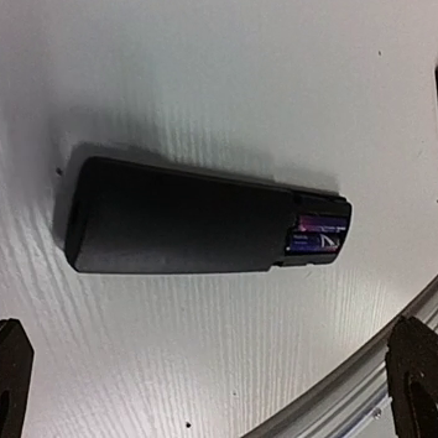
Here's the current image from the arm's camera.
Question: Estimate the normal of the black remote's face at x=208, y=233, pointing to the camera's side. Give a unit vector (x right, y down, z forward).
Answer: [0.59, 0.28, -0.75]

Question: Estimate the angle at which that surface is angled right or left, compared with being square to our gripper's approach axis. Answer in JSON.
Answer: {"direction": "right", "degrees": 36}

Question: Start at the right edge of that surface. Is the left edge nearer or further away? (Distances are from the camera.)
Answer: nearer

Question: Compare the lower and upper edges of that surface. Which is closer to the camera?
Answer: the upper edge

